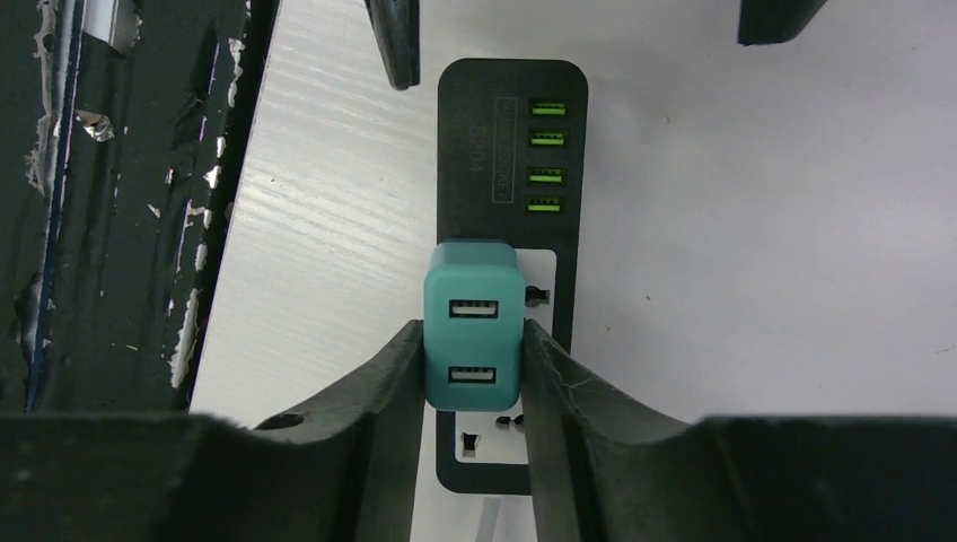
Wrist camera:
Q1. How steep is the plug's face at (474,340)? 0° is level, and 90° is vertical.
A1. 3°

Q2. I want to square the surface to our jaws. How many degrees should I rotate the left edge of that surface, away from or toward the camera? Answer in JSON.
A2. {"turn": "away", "degrees": 2}

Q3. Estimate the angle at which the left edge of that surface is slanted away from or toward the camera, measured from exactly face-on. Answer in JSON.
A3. {"direction": "toward", "degrees": 2}

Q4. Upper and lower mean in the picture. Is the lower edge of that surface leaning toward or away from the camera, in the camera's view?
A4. away

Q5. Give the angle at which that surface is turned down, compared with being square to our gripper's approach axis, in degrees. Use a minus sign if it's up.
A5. -39

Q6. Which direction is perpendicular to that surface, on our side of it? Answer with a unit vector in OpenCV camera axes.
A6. x=0.03, y=0.19, z=-0.98

